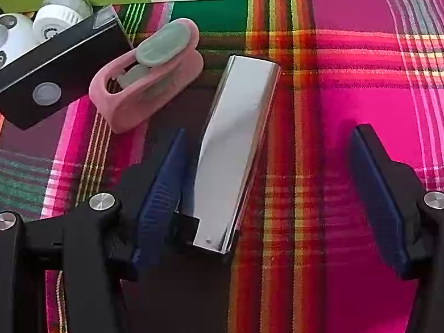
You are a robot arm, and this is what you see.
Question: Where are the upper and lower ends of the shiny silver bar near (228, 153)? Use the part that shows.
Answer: (255, 56) and (200, 249)

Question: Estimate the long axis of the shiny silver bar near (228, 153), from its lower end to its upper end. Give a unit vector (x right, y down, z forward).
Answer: x=0.27, y=-0.94, z=0.23

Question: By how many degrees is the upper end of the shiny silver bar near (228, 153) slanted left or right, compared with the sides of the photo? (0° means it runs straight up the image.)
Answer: 16 deg right.

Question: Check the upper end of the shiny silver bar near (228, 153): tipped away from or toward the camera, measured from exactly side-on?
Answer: Away from the camera.

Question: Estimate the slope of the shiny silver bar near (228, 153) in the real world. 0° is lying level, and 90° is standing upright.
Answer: 2 deg.

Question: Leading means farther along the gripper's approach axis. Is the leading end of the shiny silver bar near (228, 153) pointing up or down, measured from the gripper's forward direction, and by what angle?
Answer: 40 deg up.

